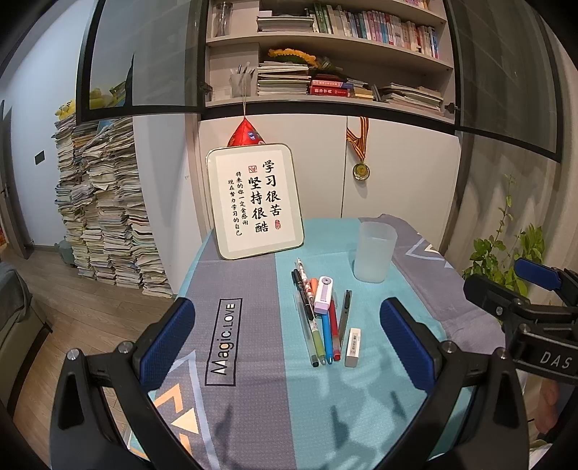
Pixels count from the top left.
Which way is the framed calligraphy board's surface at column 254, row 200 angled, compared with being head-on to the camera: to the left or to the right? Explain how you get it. Normal (right, down, forward): [0.30, 0.02, -0.95]
Result: Right.
